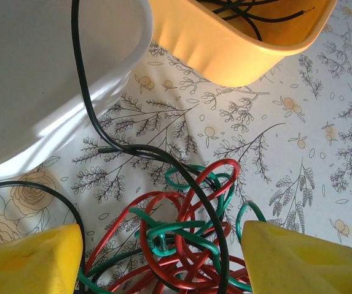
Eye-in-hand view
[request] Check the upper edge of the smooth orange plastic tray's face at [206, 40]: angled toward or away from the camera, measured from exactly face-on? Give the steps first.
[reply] Normal (right, down, forward): [-0.49, 0.84, -0.25]
Result: toward
